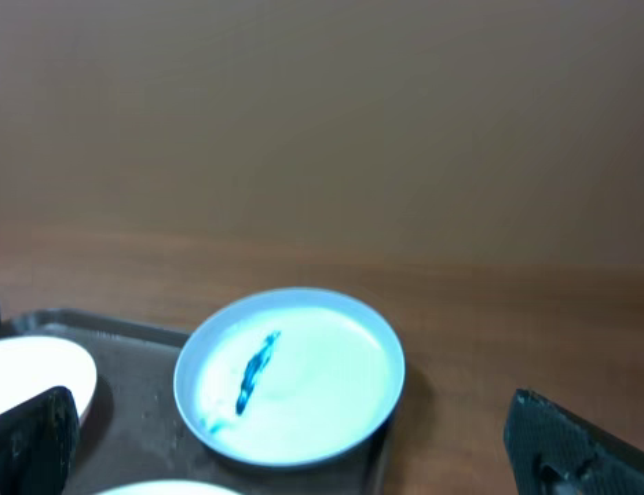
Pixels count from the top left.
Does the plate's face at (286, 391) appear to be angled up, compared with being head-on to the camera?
Yes
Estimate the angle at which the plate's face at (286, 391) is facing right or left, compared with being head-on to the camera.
5 degrees left
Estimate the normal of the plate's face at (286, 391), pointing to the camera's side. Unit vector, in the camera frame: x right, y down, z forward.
(-0.03, -0.84, -0.55)
